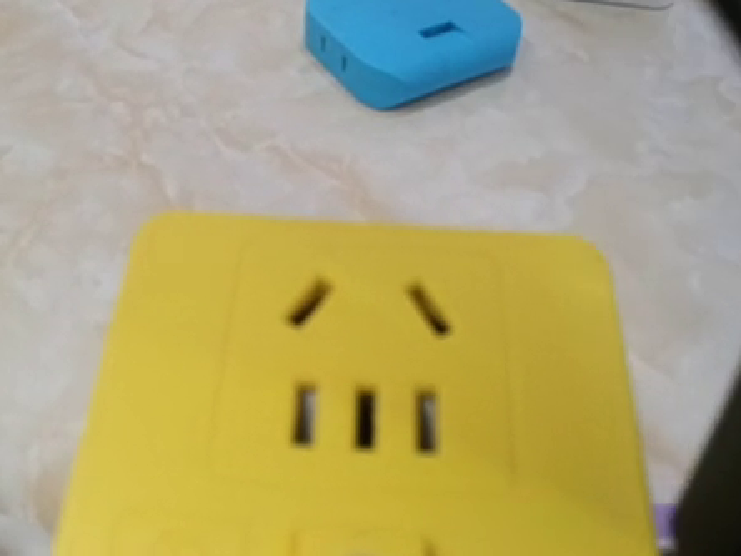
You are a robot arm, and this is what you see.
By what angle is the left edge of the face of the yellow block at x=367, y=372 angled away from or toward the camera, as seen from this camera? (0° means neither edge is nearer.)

3° toward

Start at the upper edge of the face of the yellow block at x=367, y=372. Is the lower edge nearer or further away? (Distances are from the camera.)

nearer

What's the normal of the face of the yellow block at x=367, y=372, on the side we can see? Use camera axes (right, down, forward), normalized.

[0.05, -0.61, -0.79]

